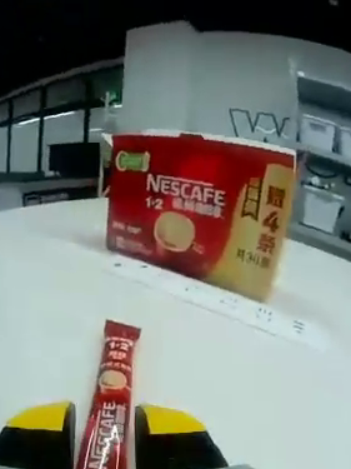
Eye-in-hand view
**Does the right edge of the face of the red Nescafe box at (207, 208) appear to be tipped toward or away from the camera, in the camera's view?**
Toward.

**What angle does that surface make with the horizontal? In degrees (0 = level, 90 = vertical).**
88 degrees.

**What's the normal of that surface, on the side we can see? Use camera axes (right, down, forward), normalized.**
[-0.49, 0.15, -0.86]

